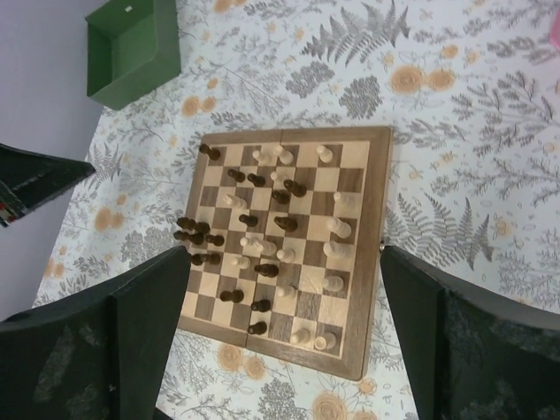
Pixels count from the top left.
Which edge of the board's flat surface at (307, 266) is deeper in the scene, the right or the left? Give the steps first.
Normal (right, down, forward): x=-0.45, y=-0.22, z=-0.87
Result: Left.
